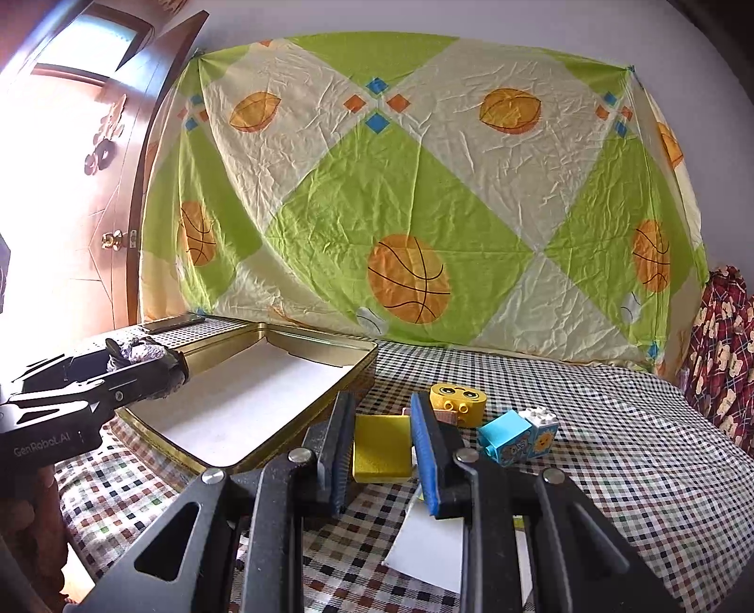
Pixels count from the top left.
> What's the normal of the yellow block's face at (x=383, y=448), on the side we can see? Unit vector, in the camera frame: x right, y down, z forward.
x=-0.01, y=-0.58, z=-0.81
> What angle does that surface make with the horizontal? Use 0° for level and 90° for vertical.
44°
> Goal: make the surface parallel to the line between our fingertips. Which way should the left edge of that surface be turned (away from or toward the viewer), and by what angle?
0°
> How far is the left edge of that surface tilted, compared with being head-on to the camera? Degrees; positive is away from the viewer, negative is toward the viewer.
0
